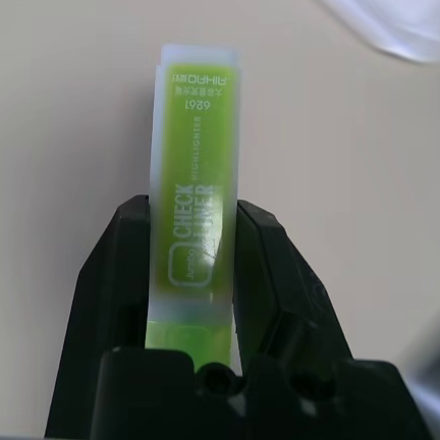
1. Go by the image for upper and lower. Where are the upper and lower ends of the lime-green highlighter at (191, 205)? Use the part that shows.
(195, 45) and (186, 368)
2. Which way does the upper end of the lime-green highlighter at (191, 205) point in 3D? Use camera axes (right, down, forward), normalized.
[0.02, -1.00, 0.04]
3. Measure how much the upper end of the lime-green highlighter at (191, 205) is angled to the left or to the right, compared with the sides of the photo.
2 deg to the right.
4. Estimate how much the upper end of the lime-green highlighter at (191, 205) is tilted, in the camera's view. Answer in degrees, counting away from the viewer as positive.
5
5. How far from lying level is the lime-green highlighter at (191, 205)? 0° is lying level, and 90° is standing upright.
3 deg.
